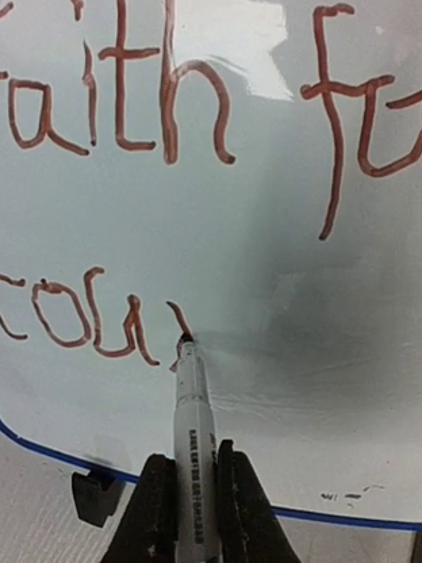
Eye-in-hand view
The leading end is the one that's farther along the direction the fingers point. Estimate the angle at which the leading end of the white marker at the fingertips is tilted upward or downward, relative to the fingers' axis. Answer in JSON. {"direction": "down", "degrees": 4}
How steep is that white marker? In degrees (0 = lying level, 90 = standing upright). 34°
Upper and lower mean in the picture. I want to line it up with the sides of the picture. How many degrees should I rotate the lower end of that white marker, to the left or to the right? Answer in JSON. {"turn": "left", "degrees": 4}
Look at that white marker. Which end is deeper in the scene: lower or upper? The upper end
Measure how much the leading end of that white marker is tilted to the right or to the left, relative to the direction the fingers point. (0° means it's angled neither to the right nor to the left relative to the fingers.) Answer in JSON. {"direction": "left", "degrees": 2}
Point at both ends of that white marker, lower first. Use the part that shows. column 202, row 562 and column 188, row 341
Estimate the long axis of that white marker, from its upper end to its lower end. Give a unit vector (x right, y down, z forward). x=0.08, y=0.46, z=-0.88
